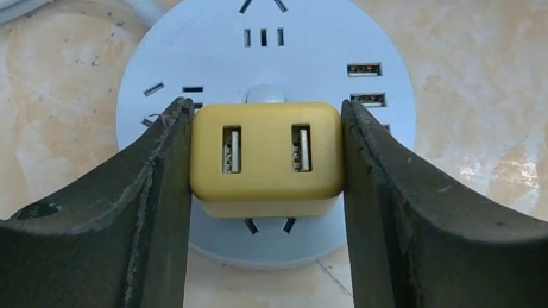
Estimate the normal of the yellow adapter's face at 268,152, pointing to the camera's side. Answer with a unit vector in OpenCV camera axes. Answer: [0.01, -0.22, -0.98]
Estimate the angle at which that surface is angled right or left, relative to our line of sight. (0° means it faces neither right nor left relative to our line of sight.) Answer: 0 degrees
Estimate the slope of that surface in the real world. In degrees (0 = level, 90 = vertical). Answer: 2 degrees
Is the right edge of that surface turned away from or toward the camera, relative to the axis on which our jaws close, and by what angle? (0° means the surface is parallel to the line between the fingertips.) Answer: 0 degrees
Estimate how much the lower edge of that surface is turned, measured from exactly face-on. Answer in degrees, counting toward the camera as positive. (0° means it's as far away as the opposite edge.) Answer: 13
